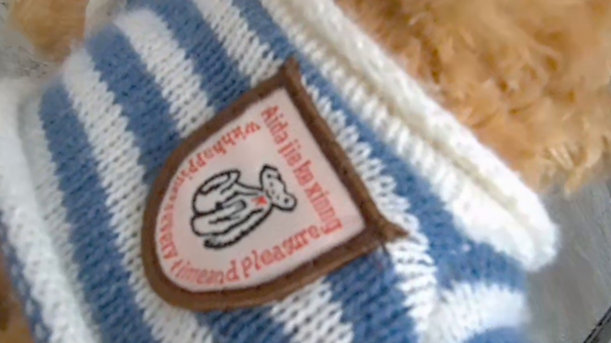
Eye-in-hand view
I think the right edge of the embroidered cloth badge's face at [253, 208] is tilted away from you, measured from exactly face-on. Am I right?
No.
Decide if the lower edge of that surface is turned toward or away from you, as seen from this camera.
Toward me.
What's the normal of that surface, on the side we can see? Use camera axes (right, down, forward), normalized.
(-0.14, -0.49, -0.86)
